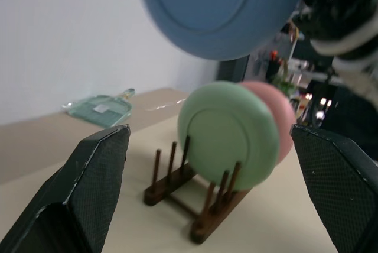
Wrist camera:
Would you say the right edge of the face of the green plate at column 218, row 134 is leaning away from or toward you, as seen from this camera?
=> Toward me
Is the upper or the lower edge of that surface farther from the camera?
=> The lower edge
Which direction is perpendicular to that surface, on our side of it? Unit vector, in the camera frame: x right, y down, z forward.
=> [-0.60, 0.23, -0.76]
